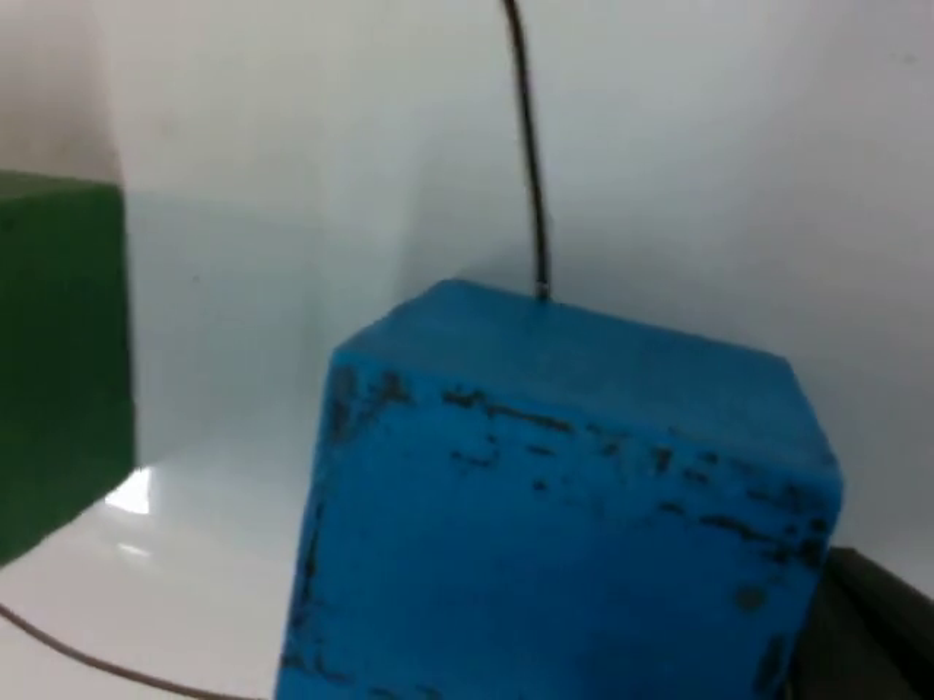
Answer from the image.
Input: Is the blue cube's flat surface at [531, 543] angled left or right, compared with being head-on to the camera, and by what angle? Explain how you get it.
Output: Normal (right, down, forward): [-0.16, 0.16, -0.97]
Result: 6 degrees left
